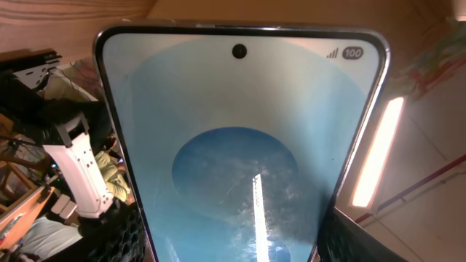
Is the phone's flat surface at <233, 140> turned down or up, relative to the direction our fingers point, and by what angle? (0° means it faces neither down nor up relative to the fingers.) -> 4° down
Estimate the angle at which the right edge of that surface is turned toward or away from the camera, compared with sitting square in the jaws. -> 2° toward
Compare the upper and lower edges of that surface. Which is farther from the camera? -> lower
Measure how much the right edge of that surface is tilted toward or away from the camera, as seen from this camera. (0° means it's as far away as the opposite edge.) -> 3° toward
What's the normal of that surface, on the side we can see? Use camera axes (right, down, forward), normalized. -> [-0.05, 0.50, -0.86]
